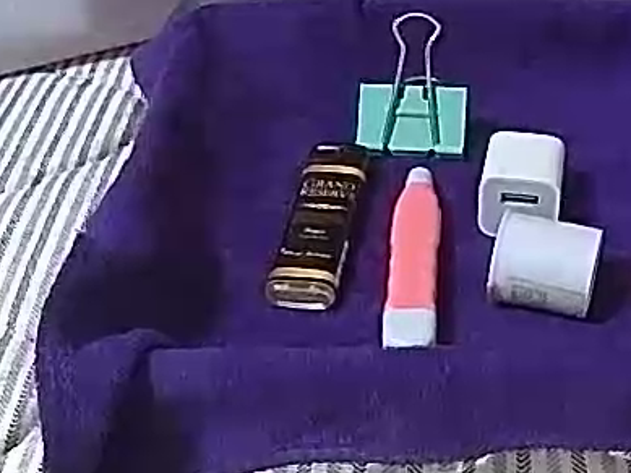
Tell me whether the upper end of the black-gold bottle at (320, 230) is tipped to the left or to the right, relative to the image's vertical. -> Right.
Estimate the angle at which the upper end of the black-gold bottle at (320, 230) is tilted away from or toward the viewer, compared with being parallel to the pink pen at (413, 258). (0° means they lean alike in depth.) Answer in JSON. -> {"direction": "toward", "degrees": 2}
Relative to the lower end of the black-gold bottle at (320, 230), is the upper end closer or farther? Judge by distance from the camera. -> Farther.
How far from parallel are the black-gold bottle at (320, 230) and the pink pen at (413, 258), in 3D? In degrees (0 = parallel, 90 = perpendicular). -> 4°.
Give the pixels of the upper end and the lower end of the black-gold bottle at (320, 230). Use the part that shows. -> (343, 149) and (298, 312)
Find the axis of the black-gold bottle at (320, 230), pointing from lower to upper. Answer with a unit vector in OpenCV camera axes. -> x=0.18, y=-0.67, z=0.72
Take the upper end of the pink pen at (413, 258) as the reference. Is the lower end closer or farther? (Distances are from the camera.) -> Closer.
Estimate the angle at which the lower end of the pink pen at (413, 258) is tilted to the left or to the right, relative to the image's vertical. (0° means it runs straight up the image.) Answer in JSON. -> {"direction": "left", "degrees": 4}
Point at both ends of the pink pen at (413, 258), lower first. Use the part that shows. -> (407, 348) and (420, 168)
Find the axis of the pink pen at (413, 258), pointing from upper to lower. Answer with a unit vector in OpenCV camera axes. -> x=-0.12, y=0.65, z=-0.75
